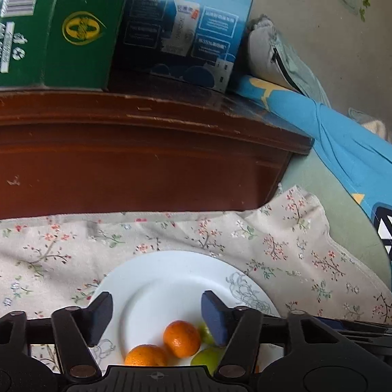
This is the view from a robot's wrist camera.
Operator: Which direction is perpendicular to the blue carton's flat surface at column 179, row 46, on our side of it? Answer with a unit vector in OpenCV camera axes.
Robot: (-0.01, 0.51, -0.86)
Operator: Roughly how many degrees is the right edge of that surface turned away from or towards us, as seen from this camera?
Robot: Towards by 3 degrees
